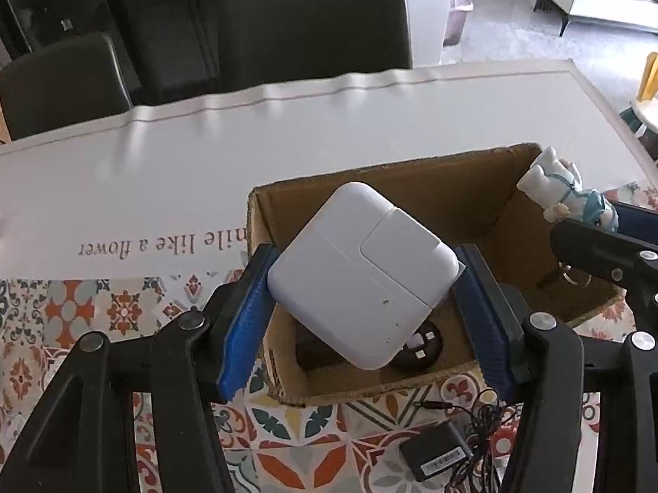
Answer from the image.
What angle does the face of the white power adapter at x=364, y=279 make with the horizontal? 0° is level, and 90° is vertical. 22 degrees
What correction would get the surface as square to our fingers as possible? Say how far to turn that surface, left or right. turn it right by 1 degree
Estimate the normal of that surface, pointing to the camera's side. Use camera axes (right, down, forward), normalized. x=-0.10, y=-0.07, z=-0.99
